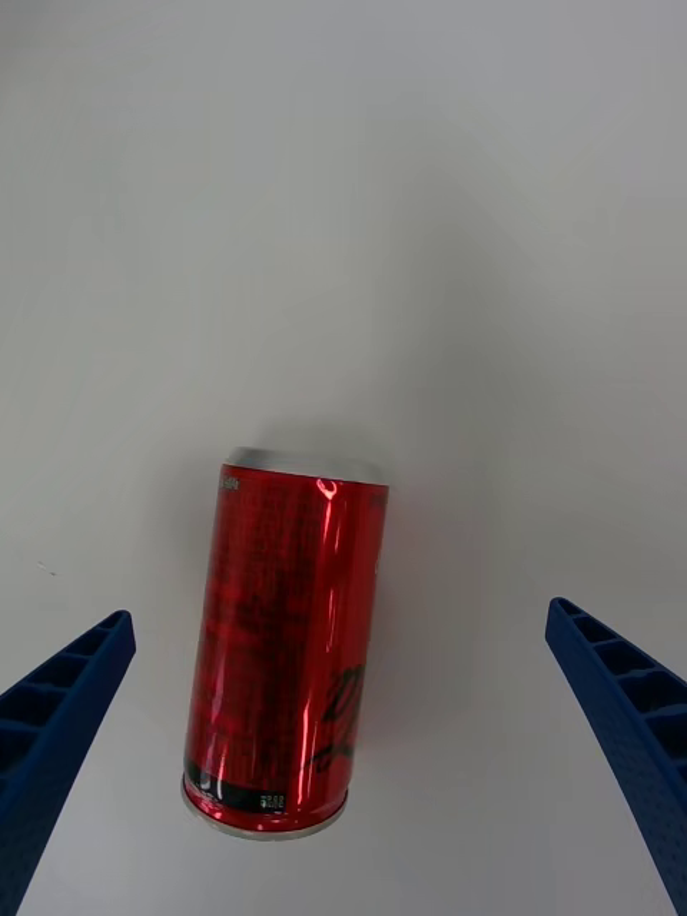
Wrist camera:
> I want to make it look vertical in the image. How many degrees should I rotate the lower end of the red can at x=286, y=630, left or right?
Turn it right by 7 degrees.
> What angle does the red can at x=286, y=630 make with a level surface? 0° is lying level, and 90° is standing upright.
0 degrees.
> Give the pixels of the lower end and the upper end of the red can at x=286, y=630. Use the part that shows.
x=262, y=838 and x=306, y=455
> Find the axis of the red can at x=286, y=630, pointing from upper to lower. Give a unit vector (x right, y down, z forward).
[-0.11, 0.99, -0.03]
